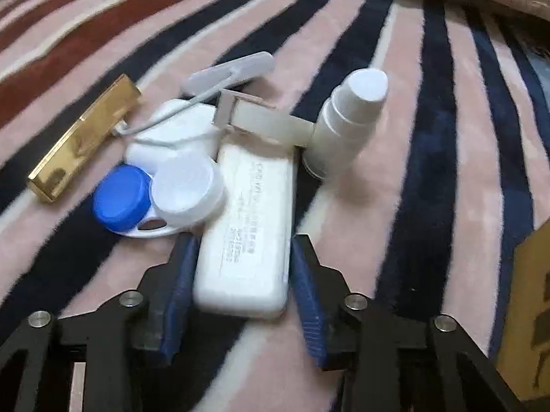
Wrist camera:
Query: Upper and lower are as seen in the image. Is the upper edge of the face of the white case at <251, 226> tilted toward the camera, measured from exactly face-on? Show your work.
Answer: Normal (right, down, forward): x=0.11, y=-0.47, z=-0.88
Result: no
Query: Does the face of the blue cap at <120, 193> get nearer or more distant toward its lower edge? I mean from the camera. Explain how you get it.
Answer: Normal (right, down, forward): x=-0.16, y=-0.48, z=-0.86
Result: nearer
